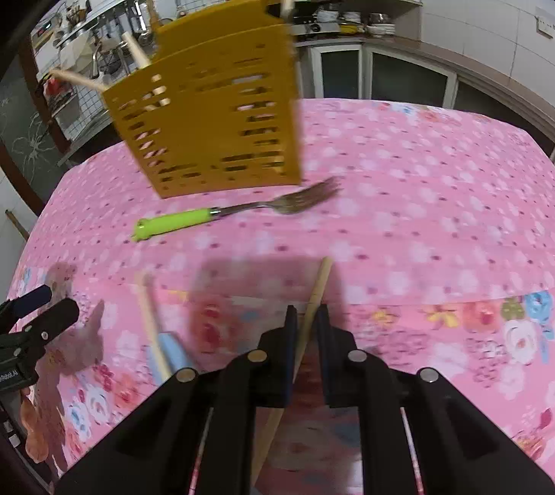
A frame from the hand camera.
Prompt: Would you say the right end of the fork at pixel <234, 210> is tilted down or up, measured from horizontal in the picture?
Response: up

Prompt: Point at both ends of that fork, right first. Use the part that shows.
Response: <340, 195> and <130, 231>

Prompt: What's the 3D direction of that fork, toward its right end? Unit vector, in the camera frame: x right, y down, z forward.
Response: x=0.99, y=-0.14, z=-0.04

